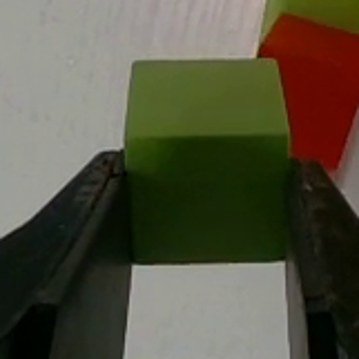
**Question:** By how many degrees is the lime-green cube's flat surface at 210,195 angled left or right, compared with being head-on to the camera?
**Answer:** 0 degrees

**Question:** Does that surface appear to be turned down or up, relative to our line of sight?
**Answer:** Down

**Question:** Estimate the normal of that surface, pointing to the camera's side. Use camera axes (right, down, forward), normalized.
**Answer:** x=-0.03, y=0.52, z=-0.85

